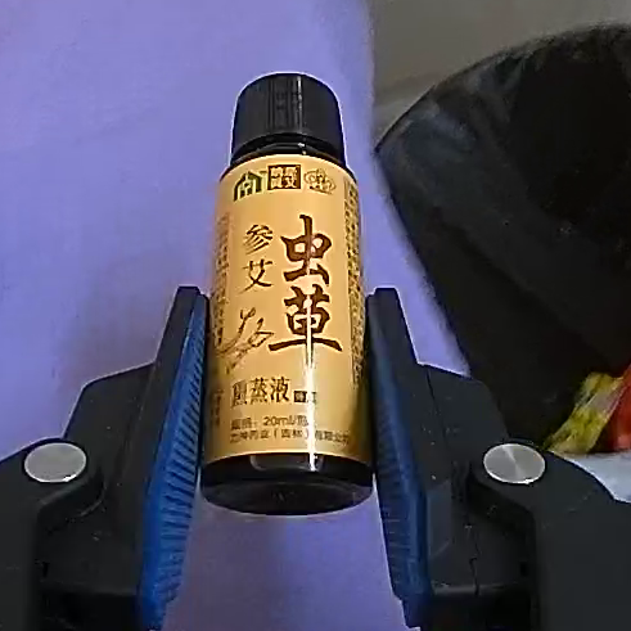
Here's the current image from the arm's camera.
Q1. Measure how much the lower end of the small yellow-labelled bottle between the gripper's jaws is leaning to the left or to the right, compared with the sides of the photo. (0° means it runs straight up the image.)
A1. right by 2 degrees

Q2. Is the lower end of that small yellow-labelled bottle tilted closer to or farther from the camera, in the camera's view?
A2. closer

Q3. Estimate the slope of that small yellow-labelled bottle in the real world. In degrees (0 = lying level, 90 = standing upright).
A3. 8 degrees

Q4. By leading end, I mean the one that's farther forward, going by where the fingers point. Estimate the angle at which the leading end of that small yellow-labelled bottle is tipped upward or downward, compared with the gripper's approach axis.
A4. up by 33 degrees

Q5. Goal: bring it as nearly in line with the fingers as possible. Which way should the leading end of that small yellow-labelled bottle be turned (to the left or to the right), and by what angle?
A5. turn it right by 2 degrees

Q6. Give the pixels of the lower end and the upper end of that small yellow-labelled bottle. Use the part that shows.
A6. (292,513) and (280,73)

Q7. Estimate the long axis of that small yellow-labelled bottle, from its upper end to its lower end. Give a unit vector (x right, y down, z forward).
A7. [0.05, 0.88, -0.47]

